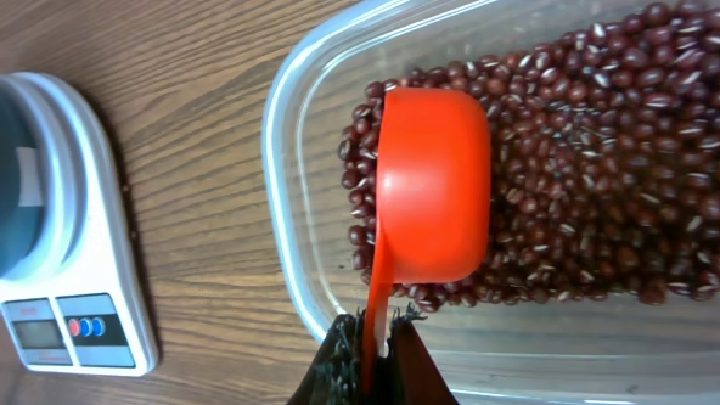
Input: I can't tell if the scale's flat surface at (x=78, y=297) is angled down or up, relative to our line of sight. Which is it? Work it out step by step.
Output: Normal (right, down, forward): [-0.42, 0.23, -0.88]
Result: Down.
